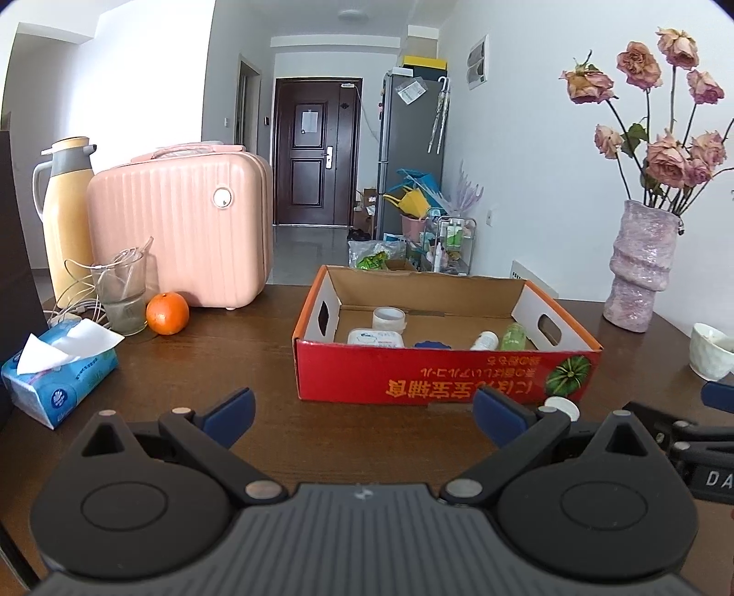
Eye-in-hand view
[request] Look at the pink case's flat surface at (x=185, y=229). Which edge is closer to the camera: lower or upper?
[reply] upper
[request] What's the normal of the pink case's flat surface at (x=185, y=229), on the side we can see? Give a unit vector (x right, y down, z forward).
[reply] [0.10, 0.40, -0.91]
